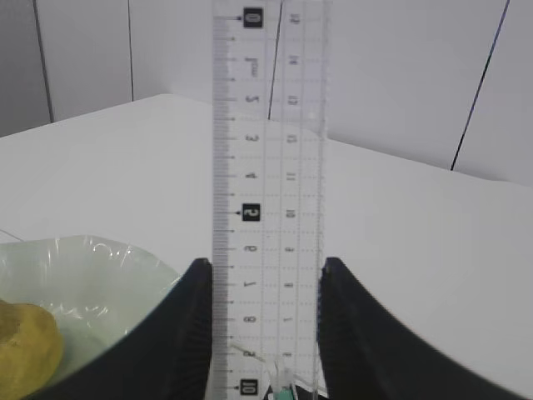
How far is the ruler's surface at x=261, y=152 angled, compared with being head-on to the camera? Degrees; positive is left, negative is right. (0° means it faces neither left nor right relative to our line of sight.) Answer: 0
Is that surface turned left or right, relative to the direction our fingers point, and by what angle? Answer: left by 1 degree
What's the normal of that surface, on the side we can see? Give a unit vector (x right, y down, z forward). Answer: x=0.01, y=0.05, z=-1.00
